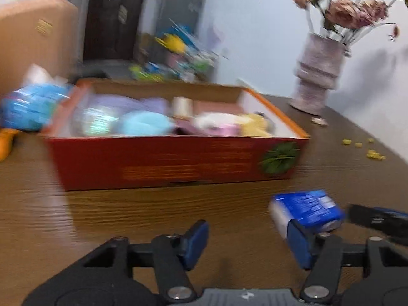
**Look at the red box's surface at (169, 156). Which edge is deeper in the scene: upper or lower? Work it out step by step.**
Normal (right, down, forward): x=0.23, y=0.58, z=-0.78
Result: the lower edge

